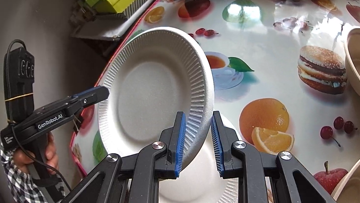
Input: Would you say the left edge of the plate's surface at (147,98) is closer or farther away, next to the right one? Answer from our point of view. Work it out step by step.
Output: Normal (right, down, forward): x=-0.52, y=-0.17, z=-0.84
Result: Farther away.
